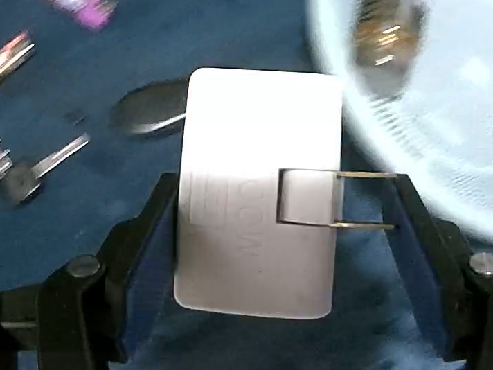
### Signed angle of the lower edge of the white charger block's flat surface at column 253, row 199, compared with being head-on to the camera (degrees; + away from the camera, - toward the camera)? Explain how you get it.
Normal (right, down, forward): [-0.08, 0.00, -1.00]
Result: 2

